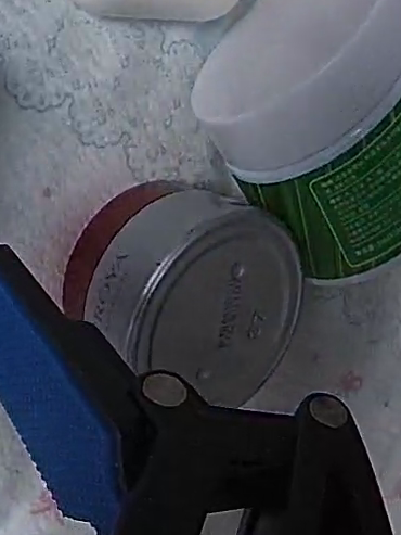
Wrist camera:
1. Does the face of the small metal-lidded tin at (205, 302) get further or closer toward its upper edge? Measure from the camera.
closer
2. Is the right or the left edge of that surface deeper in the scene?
right
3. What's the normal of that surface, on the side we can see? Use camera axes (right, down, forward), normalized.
(0.58, 0.26, -0.77)
